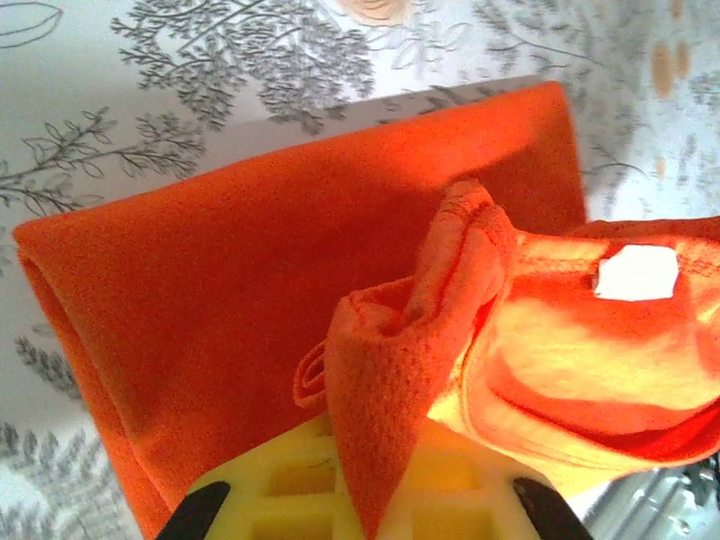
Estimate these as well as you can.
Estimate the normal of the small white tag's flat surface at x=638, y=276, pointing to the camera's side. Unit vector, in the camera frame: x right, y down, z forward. x=0.10, y=0.24, z=-0.96
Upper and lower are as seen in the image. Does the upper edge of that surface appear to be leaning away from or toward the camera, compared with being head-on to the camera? Toward the camera.
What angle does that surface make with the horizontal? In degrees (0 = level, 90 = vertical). 31 degrees.
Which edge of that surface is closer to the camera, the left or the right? The left edge.
